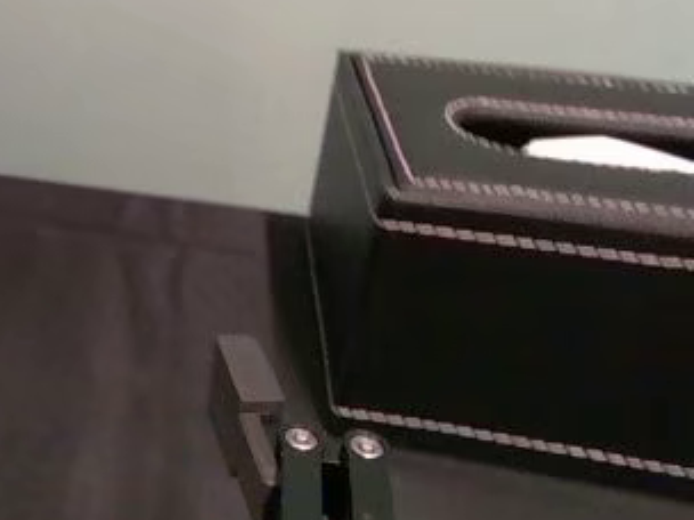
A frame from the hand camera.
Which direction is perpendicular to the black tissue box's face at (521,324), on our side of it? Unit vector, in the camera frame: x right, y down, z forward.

x=0.08, y=0.57, z=-0.82

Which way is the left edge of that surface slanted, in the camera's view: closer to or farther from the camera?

closer

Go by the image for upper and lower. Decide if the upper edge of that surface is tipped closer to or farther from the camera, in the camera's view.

closer

